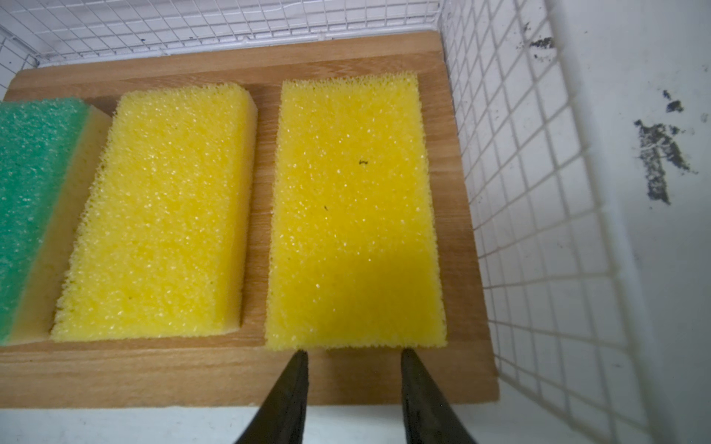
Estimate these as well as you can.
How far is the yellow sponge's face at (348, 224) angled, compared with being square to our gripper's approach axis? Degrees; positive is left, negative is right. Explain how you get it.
Normal (right, down, forward): [-0.06, -0.25, -0.97]
Fingers: [-0.01, -0.46, 0.89]
Result: 6
